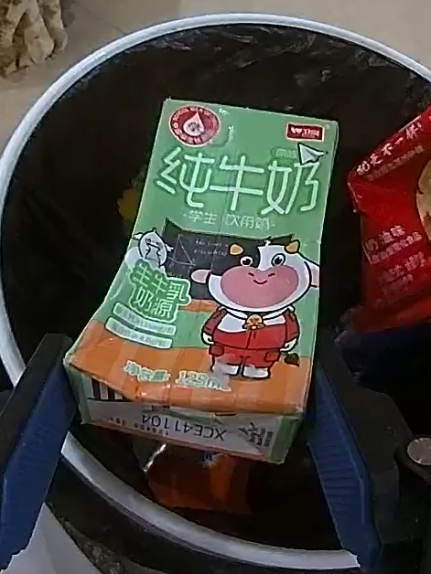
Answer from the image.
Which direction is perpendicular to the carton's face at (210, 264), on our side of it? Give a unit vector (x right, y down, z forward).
(0.04, -0.46, -0.88)

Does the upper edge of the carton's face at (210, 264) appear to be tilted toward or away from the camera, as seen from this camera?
away

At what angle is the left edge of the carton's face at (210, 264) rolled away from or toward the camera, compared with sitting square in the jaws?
1° away

